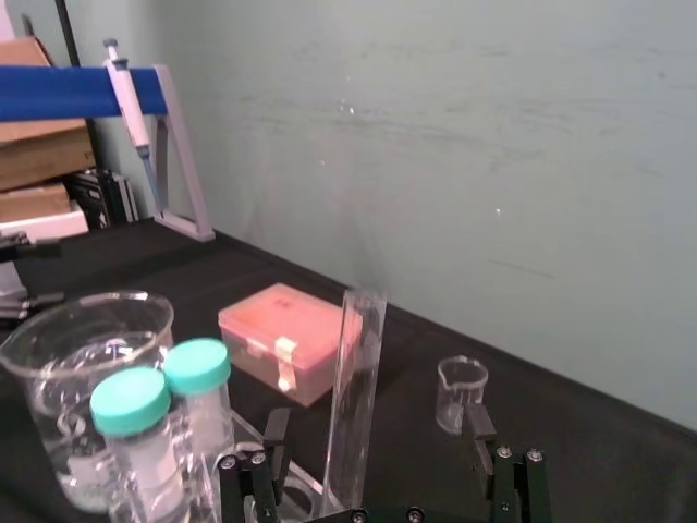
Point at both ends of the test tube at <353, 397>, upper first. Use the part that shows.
<365, 290> and <340, 518>
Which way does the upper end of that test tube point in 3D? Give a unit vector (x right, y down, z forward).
(0.10, -0.99, -0.14)
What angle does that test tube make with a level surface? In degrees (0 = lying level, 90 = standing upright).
72 degrees
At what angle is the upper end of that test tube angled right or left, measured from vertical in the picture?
6 degrees right
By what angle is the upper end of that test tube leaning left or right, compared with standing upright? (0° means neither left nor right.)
7 degrees right
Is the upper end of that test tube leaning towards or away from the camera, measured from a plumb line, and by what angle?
17 degrees away
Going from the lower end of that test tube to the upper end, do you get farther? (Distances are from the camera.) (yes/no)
No
